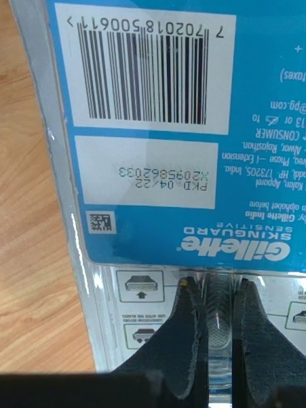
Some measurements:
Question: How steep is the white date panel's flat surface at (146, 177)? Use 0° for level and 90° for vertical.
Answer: 29 degrees

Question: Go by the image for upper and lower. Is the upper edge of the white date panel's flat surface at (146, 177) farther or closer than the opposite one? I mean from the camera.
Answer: Closer

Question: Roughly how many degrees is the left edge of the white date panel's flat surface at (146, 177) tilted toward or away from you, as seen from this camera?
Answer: 10 degrees away from me

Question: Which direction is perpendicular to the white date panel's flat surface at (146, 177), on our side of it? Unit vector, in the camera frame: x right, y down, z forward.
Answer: x=-0.13, y=0.55, z=-0.82

